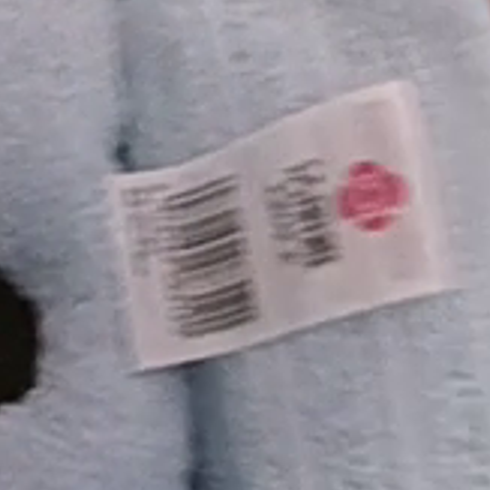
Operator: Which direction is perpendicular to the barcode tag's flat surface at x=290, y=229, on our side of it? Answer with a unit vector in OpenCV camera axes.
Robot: x=-0.49, y=-0.15, z=-0.86
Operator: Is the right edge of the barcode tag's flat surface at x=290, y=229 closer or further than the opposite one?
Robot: closer
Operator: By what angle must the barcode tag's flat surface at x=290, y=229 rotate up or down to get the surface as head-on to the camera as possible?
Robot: turn it down by 11°
